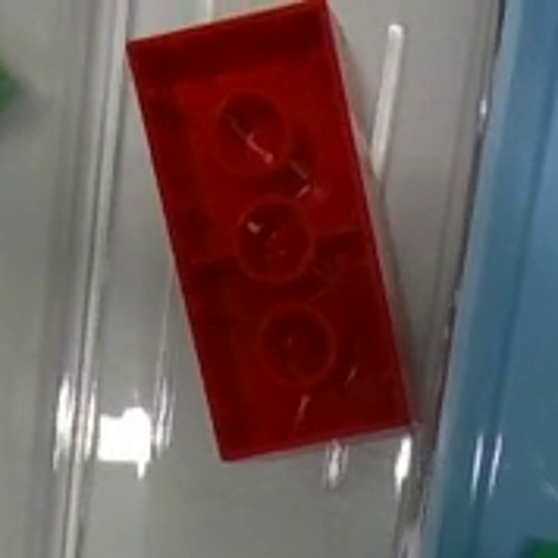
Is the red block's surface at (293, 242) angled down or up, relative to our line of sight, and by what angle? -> 10° up
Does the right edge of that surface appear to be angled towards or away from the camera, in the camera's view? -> towards the camera
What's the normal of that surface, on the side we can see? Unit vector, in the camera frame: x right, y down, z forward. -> (-0.26, -0.15, -0.96)
